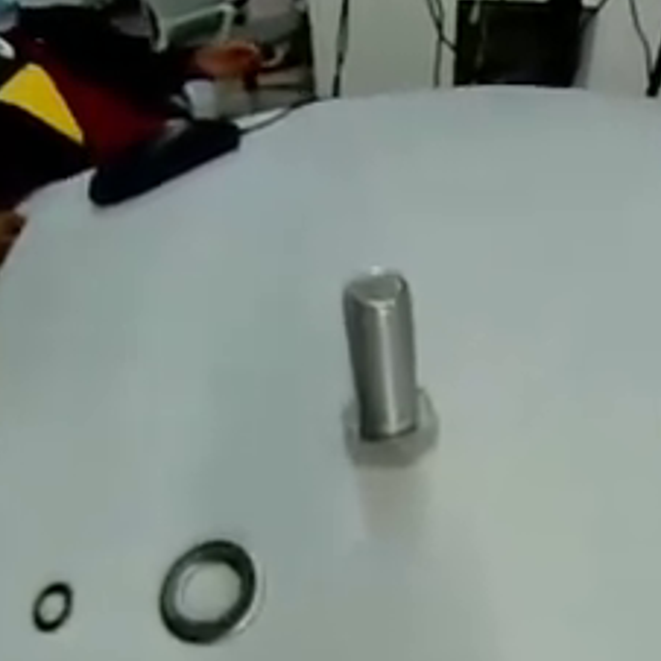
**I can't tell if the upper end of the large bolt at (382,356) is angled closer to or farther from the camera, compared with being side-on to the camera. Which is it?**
Closer to the camera.

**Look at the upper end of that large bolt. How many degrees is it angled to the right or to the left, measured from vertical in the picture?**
6° to the left.

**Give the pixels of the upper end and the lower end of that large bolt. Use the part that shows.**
(373,272) and (391,441)

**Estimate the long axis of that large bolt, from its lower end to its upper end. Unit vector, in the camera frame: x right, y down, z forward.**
x=-0.16, y=-0.79, z=-0.59

